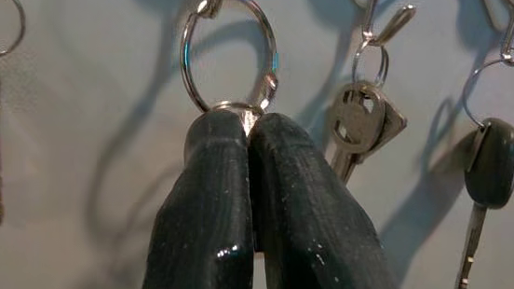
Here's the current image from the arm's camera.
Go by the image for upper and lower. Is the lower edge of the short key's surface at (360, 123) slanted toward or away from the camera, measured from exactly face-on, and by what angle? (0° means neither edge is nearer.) away from the camera by 5°
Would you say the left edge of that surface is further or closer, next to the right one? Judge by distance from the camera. further
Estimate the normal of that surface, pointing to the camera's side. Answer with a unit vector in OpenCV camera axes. x=-0.68, y=0.11, z=-0.72
